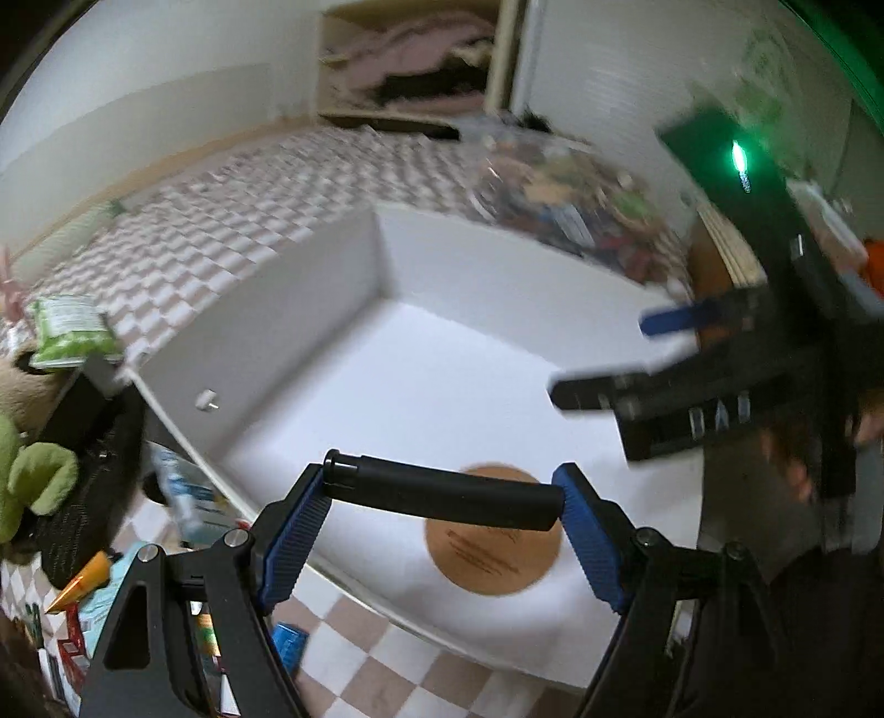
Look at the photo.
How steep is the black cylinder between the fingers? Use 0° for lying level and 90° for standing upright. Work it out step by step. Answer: Ends: left (321, 473); right (563, 511)
Axis, right to left (right, down, forward): x=-0.99, y=-0.16, z=0.02
Up: x=0.07, y=-0.68, z=-0.73
Result: 2°.
